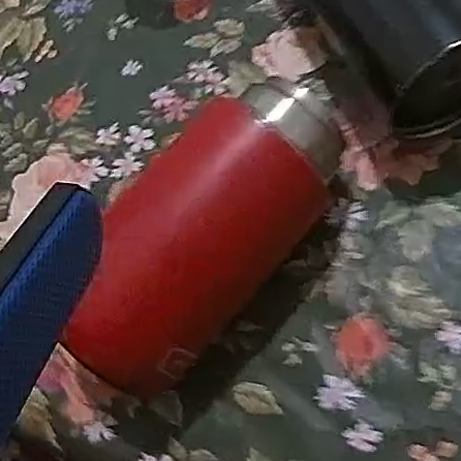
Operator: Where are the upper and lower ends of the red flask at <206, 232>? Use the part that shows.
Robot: <318, 88> and <95, 375>
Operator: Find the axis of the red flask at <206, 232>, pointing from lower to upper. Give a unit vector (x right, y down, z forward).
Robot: x=0.60, y=-0.79, z=0.09
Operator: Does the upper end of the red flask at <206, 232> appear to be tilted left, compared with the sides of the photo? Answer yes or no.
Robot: no
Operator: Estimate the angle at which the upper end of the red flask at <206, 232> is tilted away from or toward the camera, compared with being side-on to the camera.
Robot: away by 4 deg
